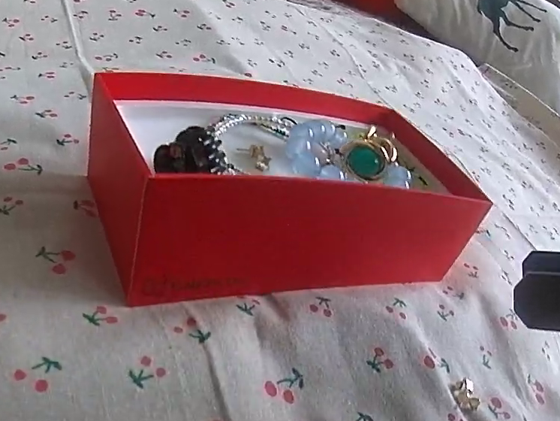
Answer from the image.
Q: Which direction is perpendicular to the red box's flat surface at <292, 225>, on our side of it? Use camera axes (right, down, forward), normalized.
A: (0.43, 0.59, -0.68)
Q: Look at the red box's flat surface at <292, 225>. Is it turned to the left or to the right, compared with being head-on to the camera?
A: Right.
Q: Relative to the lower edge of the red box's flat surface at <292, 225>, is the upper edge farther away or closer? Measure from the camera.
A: Closer.
